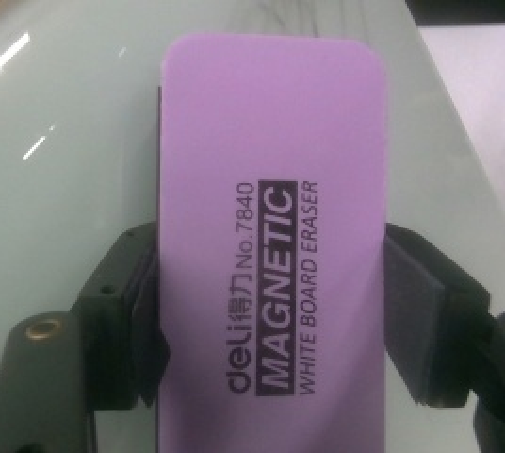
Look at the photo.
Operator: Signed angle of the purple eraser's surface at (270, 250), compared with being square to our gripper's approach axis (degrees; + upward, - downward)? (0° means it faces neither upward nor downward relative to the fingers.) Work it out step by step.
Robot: Normal (right, down, forward): (0.14, -0.04, -0.99)
Fingers: (-0.06, -0.30, 0.95)
Result: 20
